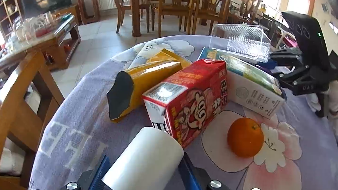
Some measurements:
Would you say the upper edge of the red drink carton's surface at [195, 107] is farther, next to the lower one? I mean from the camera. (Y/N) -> N
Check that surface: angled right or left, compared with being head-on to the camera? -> right
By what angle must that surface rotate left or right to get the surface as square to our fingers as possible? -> turn it left by 35°
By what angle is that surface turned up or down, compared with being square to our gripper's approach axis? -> down by 7°
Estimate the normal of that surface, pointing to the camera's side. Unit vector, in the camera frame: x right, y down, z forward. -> (0.70, 0.19, -0.69)
